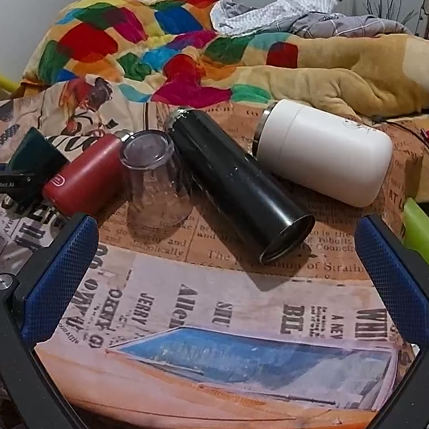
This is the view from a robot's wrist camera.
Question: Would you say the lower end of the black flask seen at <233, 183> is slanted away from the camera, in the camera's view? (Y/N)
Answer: N

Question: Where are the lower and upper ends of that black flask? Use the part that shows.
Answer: <295, 249> and <173, 115>

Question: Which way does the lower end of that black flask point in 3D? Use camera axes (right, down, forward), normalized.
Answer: [0.52, 0.68, -0.51]

